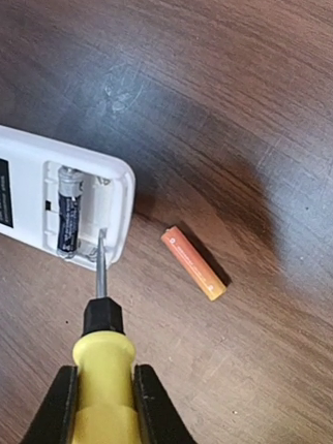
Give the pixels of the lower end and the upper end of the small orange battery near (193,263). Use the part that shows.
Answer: (220,295) and (166,230)
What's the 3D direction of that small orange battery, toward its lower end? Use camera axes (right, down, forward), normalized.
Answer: (0.64, 0.75, -0.17)
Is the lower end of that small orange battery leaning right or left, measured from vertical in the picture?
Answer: right
